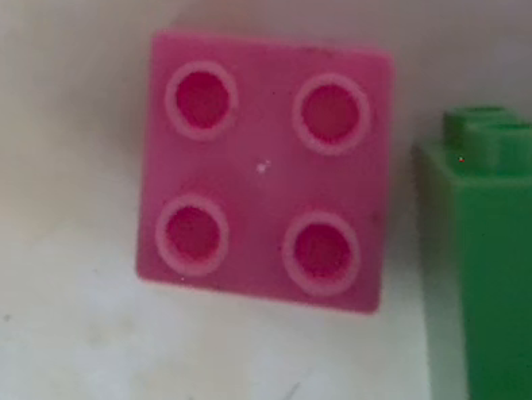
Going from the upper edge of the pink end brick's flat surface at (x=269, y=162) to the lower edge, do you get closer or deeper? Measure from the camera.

deeper

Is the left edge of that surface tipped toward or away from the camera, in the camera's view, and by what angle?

0 deg

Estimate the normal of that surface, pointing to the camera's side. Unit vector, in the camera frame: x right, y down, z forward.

(0.00, 0.24, -0.97)

